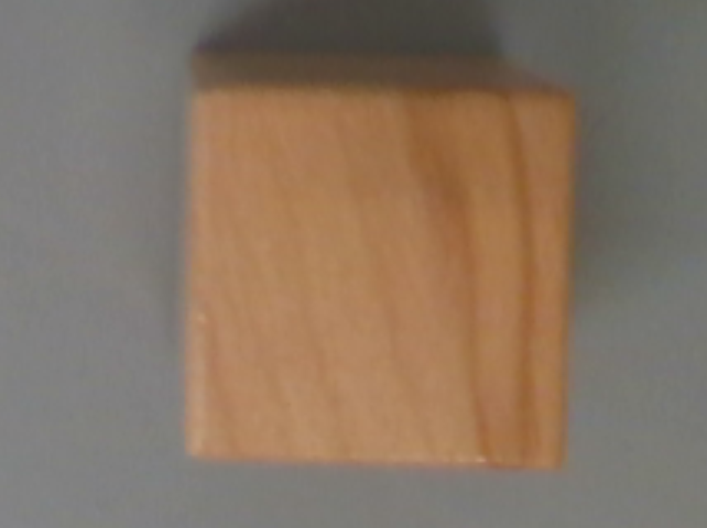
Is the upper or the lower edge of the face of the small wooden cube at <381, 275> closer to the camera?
The upper edge.

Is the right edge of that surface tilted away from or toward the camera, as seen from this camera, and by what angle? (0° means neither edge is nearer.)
7 degrees away from the camera.

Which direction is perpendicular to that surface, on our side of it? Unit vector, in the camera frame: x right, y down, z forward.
(0.11, 0.21, -0.97)

